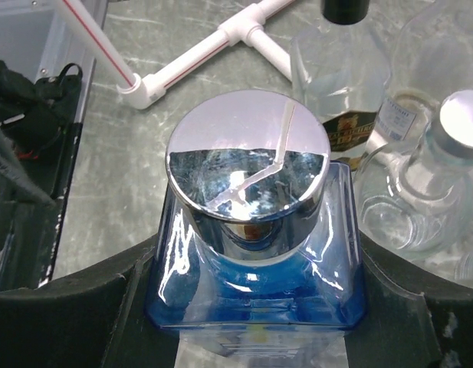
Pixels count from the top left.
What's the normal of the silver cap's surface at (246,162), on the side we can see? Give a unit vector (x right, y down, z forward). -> x=-0.13, y=-0.53, z=-0.84
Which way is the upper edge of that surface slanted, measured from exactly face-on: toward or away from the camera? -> Away
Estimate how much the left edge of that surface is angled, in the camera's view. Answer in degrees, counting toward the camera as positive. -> -7
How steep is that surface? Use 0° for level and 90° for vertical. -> 11 deg
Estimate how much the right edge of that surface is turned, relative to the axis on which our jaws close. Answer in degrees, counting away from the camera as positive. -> -1
